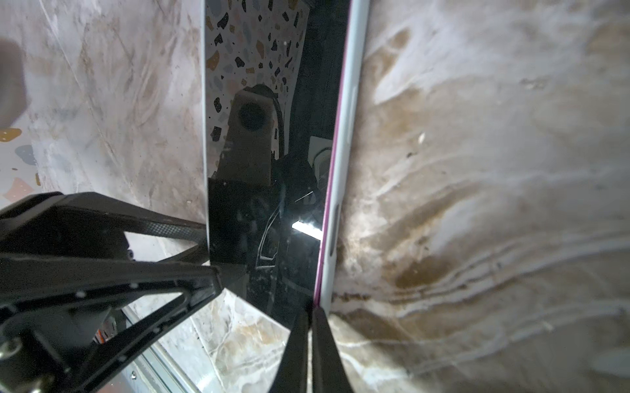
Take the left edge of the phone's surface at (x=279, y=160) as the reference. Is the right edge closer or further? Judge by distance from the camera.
closer
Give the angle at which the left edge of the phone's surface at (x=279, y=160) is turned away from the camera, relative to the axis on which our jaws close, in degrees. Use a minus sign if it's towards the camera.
29
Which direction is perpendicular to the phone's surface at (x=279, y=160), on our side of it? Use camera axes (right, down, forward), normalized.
(-0.47, 0.18, -0.87)
